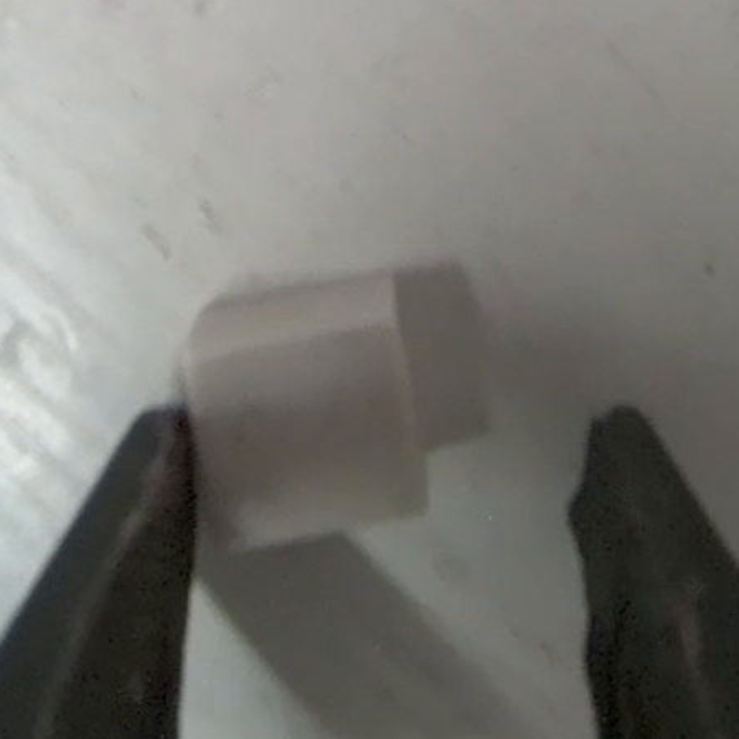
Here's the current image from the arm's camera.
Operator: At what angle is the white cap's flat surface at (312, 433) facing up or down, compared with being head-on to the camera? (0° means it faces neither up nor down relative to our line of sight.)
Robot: 28° down
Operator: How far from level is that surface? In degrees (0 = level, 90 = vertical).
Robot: 4°
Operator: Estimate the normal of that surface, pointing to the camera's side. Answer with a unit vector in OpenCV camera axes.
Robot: [-0.02, 0.43, -0.90]
